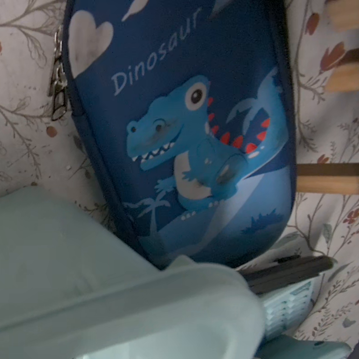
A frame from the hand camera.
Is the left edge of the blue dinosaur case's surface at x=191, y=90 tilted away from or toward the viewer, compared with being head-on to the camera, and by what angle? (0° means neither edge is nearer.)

38 degrees toward

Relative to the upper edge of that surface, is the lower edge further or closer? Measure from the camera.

further

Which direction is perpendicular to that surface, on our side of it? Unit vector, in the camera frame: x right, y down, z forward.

x=0.59, y=0.32, z=-0.74

